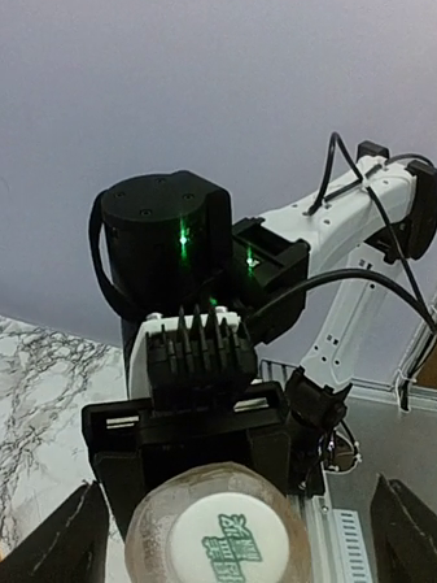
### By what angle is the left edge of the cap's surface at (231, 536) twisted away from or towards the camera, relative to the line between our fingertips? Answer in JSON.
{"direction": "towards", "degrees": 8}

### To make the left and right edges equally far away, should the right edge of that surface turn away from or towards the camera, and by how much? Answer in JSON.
{"turn": "towards", "degrees": 6}

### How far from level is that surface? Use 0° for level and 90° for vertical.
28°

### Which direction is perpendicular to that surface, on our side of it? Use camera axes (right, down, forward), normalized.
(0.09, -0.58, -0.81)

